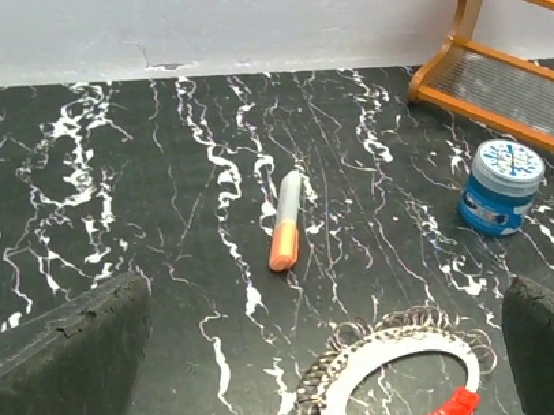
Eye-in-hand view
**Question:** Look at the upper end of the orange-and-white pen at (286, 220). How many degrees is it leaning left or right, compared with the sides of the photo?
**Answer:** 5° right

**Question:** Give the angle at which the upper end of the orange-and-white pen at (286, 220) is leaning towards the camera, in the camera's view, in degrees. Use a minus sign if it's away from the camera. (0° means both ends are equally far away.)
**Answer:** -48

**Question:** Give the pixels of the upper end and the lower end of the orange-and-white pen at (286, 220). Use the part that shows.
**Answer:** (291, 169) and (282, 271)

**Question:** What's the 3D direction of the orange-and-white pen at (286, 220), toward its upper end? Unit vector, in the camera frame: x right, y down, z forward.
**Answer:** x=0.07, y=-0.65, z=0.75

